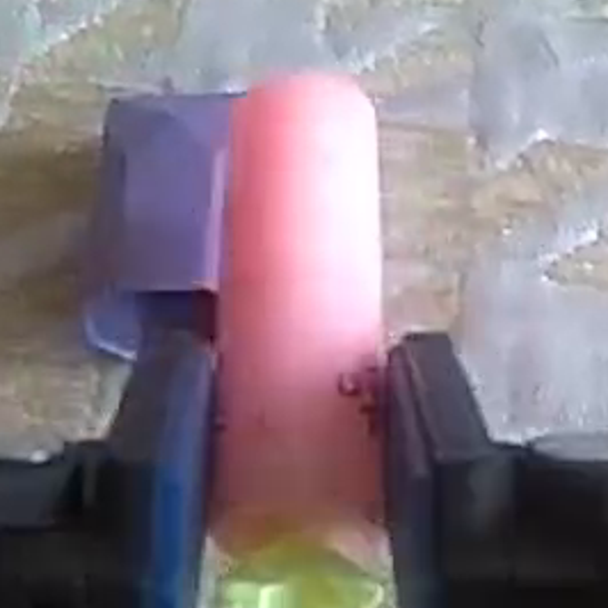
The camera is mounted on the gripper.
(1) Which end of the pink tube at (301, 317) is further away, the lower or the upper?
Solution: upper
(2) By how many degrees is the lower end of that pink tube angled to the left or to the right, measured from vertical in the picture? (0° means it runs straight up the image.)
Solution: 1 deg left
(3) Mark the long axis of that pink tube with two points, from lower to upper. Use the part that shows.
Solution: (298, 560) and (305, 73)
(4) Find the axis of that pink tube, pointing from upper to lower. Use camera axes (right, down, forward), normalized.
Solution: x=-0.01, y=0.74, z=-0.67
